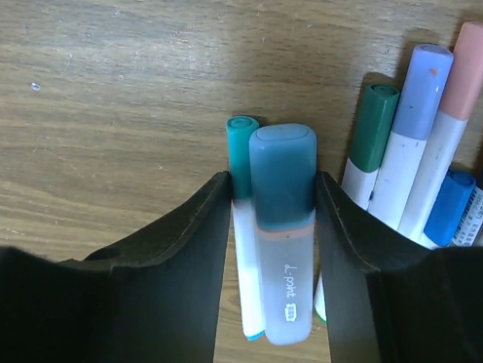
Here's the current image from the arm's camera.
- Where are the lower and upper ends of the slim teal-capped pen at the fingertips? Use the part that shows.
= (253,339) and (235,115)
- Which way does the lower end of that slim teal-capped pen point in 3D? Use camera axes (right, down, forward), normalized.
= x=0.07, y=0.83, z=0.56
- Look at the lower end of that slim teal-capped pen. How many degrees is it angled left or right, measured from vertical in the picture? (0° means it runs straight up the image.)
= 5° right
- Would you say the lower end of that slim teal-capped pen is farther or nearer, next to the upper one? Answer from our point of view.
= farther
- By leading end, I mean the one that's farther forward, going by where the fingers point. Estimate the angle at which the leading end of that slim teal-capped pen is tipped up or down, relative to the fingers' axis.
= 67° up
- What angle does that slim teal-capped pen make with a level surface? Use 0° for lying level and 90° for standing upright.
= 2°
